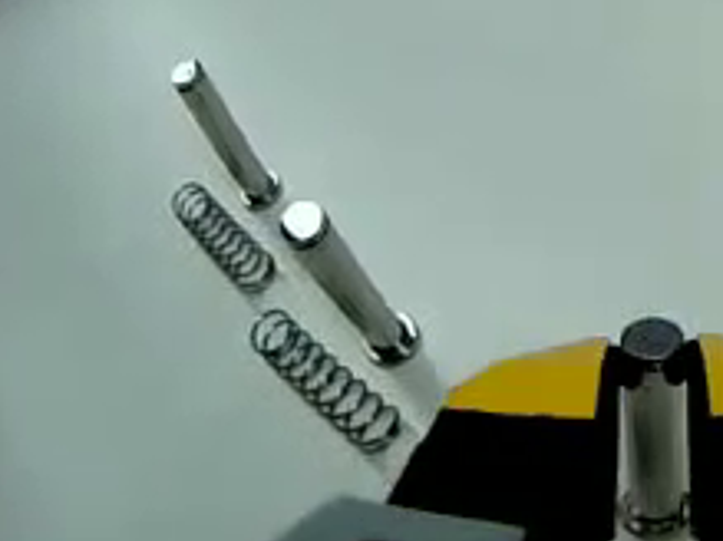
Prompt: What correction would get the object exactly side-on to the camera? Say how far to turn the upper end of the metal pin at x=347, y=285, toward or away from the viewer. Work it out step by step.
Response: Ends: upper x=289, y=207; lower x=408, y=359
Axis, lower to upper (right, down, forward): x=-0.38, y=-0.53, z=-0.76
Result: Turn it 51 degrees away from the viewer.

